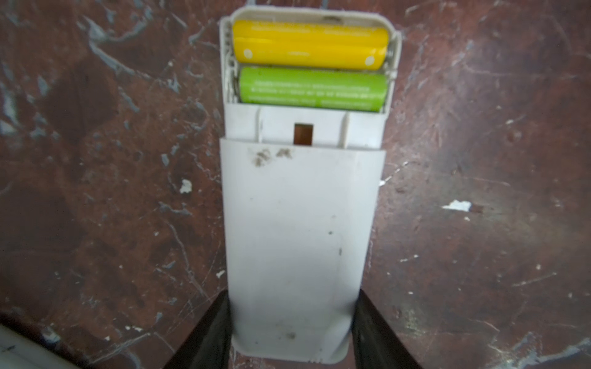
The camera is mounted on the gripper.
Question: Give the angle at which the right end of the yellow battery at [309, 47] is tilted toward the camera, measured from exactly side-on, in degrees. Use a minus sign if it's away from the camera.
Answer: -2

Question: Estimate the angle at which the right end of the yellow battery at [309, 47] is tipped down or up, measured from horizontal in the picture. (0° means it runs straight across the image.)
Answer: Down by 6°.

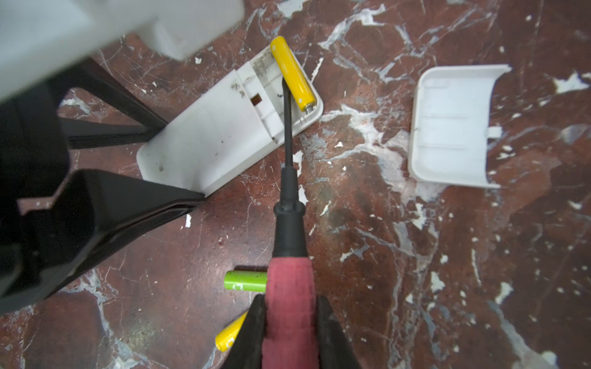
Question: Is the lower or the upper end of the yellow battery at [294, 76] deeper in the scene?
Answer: The upper end.

